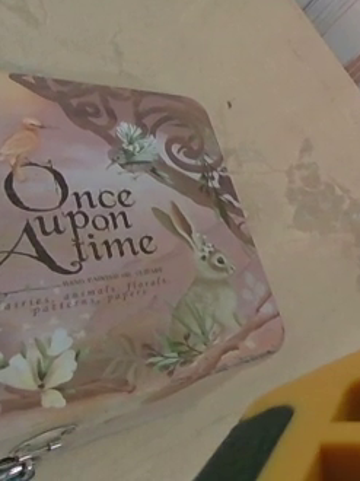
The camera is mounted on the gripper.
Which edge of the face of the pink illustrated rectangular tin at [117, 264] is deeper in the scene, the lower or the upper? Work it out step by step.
Normal (right, down, forward): [0.44, -0.46, -0.77]
Result: upper
